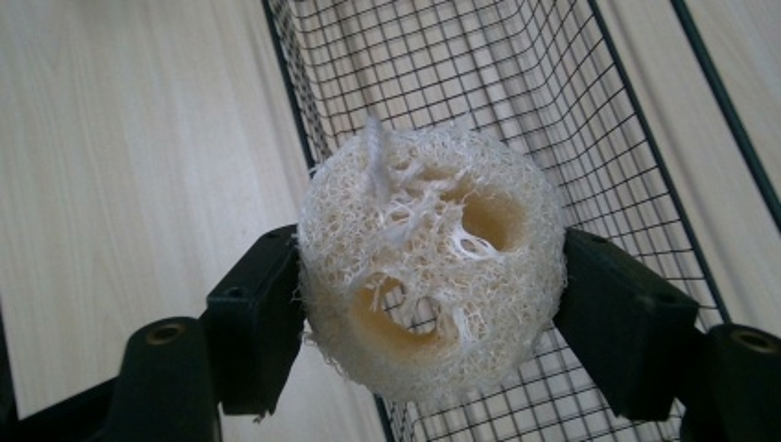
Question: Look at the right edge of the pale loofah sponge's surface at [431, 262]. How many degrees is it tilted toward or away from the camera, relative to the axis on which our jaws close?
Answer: 0 degrees

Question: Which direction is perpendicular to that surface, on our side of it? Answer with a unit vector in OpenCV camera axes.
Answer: [0.01, 0.01, -1.00]

